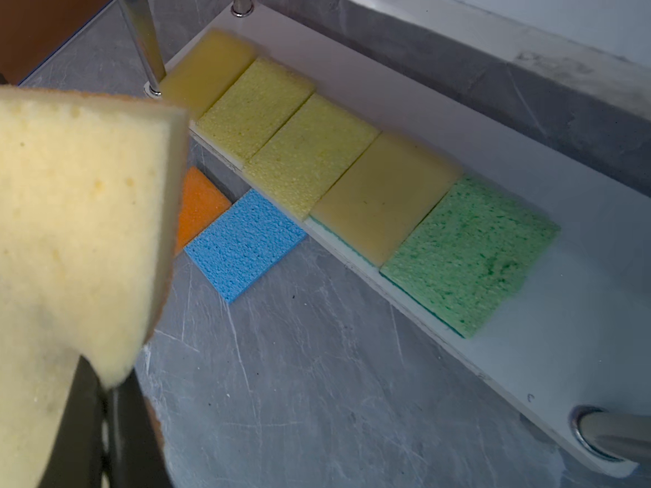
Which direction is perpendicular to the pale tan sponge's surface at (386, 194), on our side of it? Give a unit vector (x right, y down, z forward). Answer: (0.14, -0.29, -0.95)
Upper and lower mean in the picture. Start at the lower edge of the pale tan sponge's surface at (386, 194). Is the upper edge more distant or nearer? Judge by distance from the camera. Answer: more distant
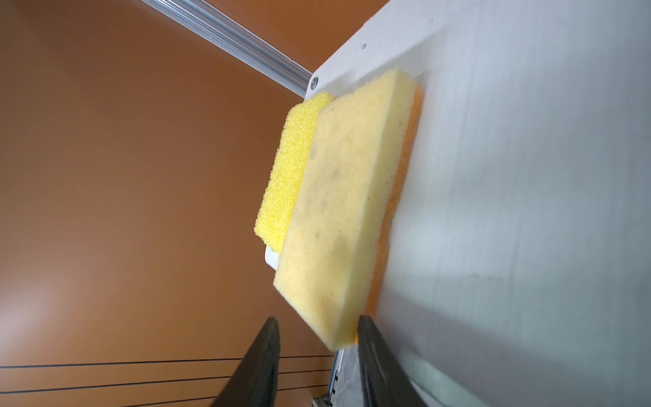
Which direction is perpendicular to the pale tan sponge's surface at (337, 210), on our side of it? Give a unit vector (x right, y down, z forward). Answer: (-0.81, -0.24, -0.54)
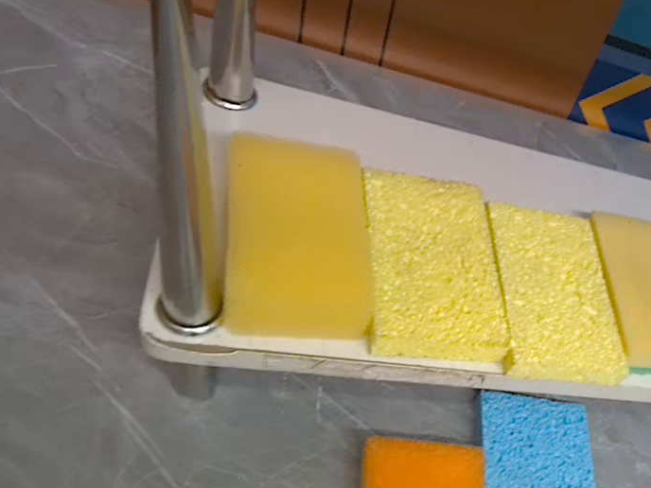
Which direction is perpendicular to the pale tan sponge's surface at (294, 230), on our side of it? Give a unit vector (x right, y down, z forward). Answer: (0.15, -0.66, -0.74)
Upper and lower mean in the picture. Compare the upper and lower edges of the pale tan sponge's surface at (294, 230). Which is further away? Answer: upper
